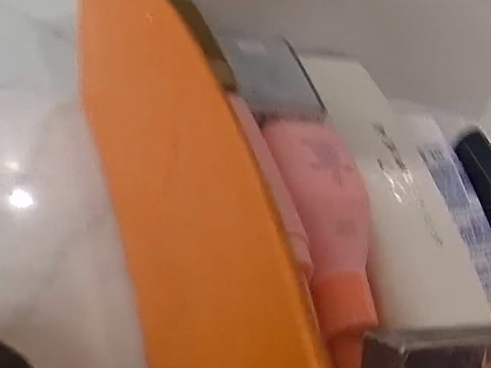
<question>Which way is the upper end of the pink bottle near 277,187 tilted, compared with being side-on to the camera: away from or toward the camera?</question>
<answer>Away from the camera.</answer>
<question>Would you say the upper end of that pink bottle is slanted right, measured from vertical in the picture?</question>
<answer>Nope.</answer>
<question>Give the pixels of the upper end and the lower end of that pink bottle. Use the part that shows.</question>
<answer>233,92 and 313,285</answer>
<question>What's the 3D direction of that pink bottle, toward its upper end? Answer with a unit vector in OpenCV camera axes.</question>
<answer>x=-0.31, y=-0.79, z=0.53</answer>
